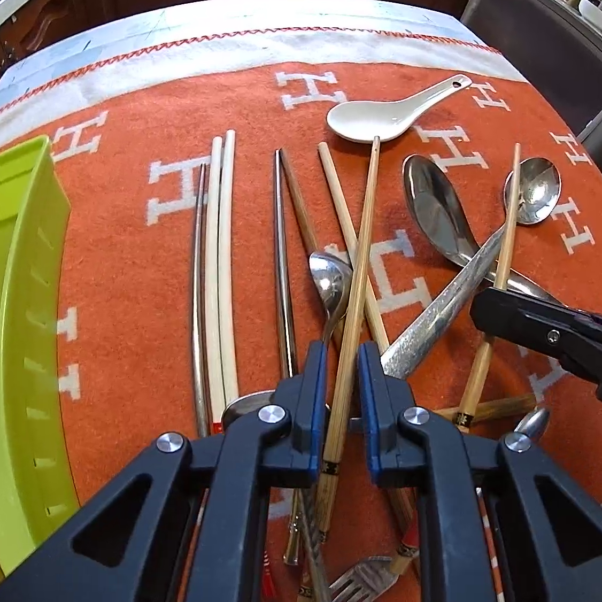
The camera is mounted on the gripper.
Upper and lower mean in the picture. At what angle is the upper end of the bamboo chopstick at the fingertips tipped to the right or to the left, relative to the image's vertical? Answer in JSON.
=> {"direction": "right", "degrees": 8}
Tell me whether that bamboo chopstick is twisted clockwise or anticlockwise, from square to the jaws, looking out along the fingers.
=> clockwise
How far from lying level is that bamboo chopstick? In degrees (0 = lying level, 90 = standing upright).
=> 1 deg
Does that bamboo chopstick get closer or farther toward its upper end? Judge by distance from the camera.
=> farther
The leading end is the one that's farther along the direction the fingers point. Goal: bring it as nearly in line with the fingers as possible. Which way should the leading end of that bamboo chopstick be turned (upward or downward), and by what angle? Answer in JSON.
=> {"turn": "down", "degrees": 47}
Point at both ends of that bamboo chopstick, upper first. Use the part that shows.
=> 377,136 and 318,534
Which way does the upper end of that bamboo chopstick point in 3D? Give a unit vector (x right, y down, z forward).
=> (0.20, -0.92, 0.35)
